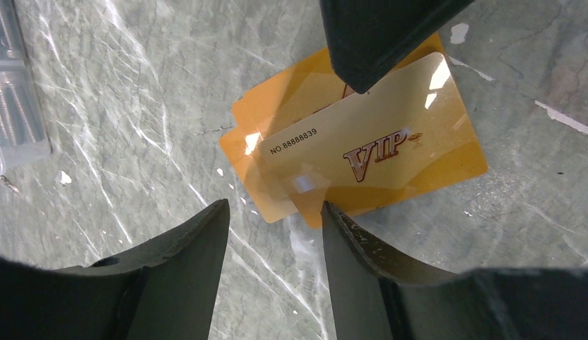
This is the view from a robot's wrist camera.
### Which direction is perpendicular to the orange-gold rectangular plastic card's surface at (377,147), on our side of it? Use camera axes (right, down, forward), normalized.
(-0.30, 0.33, -0.89)

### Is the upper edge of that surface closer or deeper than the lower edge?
closer

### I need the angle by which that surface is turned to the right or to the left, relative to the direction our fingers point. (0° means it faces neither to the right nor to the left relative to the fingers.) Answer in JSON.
{"direction": "left", "degrees": 21}

